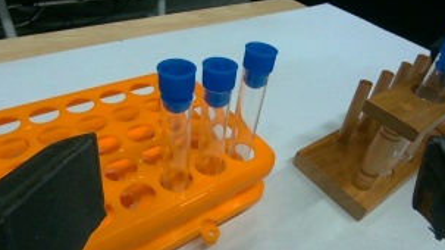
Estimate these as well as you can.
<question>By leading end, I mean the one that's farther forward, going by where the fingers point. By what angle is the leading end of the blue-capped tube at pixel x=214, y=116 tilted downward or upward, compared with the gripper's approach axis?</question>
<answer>Down by 64 degrees</answer>
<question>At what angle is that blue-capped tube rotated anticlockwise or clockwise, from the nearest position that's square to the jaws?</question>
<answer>Clockwise by 7 degrees</answer>
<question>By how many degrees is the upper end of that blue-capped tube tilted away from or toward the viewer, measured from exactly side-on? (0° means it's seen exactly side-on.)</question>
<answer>Toward by 43 degrees</answer>
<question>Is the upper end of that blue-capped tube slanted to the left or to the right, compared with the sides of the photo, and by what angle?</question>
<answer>Right by 6 degrees</answer>
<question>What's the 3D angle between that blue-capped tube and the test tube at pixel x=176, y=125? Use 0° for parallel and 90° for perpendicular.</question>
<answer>2 degrees</answer>
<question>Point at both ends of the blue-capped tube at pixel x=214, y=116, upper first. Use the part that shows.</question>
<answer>x=220, y=57 and x=208, y=174</answer>
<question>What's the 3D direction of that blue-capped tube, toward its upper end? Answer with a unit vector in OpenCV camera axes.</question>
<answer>x=0.09, y=-0.74, z=-0.67</answer>
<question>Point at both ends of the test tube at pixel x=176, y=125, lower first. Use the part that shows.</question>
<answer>x=175, y=191 and x=177, y=59</answer>
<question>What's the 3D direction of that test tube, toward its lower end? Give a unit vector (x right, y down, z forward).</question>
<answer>x=-0.11, y=0.75, z=0.66</answer>
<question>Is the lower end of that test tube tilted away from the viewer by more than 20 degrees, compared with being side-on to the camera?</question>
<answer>Yep</answer>
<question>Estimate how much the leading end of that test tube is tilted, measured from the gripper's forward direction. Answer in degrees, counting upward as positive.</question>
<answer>-65</answer>
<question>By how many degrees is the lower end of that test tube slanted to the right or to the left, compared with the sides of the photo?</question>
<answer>Left by 1 degree</answer>
